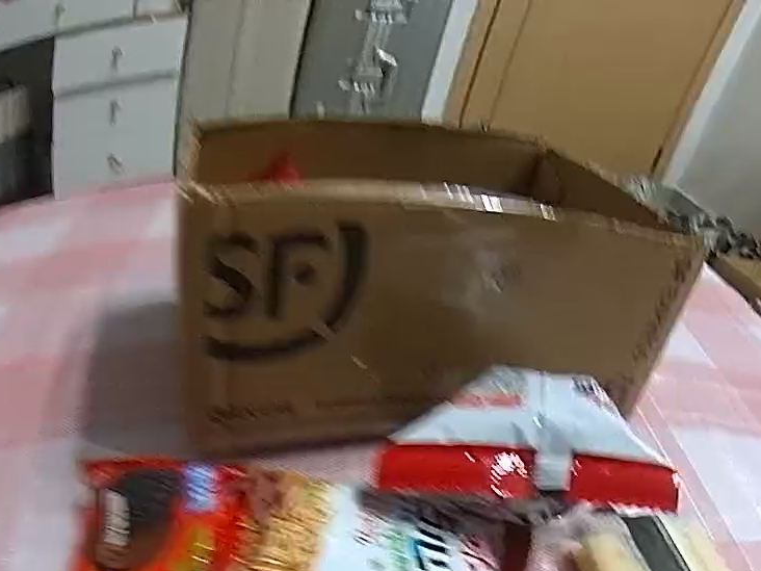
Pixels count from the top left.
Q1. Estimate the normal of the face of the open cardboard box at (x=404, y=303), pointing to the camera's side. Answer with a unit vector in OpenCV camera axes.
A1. (0.21, 0.42, -0.88)

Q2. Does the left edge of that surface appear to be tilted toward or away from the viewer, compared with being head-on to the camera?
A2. Toward the viewer.

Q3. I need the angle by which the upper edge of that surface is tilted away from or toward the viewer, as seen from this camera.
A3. 27° toward the viewer.

